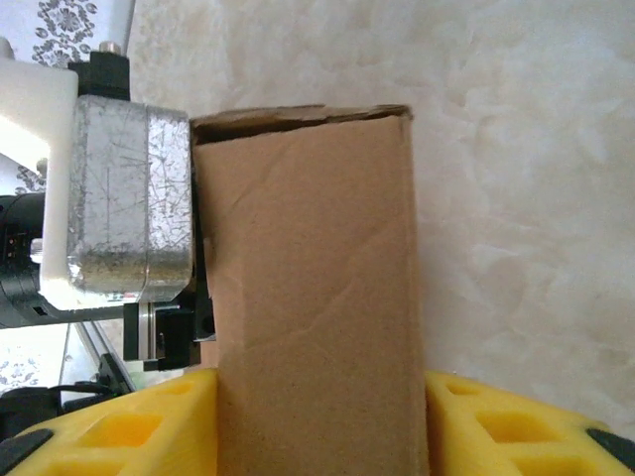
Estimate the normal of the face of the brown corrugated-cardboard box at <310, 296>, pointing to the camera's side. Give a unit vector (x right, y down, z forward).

x=-0.16, y=-0.06, z=-0.99

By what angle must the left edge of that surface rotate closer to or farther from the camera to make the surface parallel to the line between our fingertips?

Turn it 9° closer to the camera

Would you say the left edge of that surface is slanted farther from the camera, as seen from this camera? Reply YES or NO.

YES

